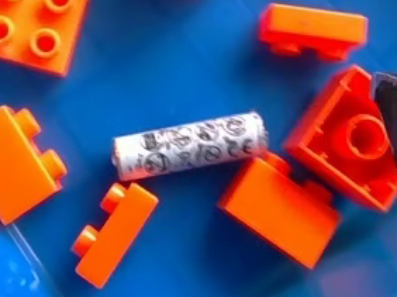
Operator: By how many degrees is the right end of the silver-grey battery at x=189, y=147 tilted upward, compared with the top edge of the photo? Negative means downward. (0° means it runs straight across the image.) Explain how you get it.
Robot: Ends: right x=266, y=131; left x=113, y=163
Result: 12
